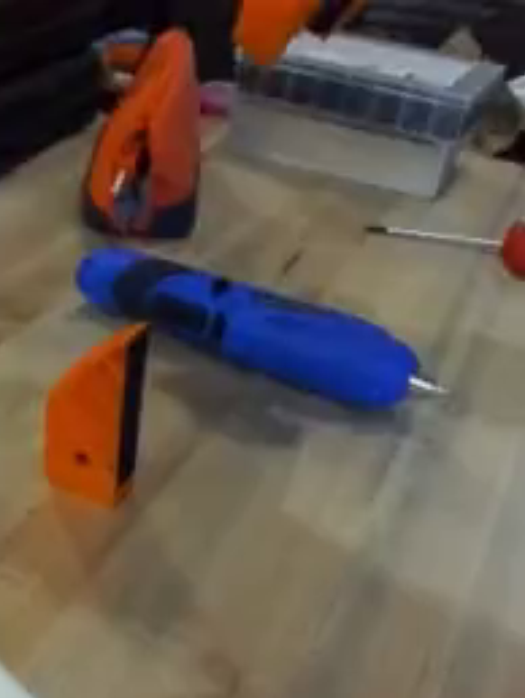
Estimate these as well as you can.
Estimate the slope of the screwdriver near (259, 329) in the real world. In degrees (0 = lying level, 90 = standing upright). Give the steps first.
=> Ends: left (80, 265); right (443, 395)
Axis, right to left (right, down, forward): [-0.88, -0.33, 0.35]
Up: [0.15, -0.87, -0.47]
Result: 1 degree.
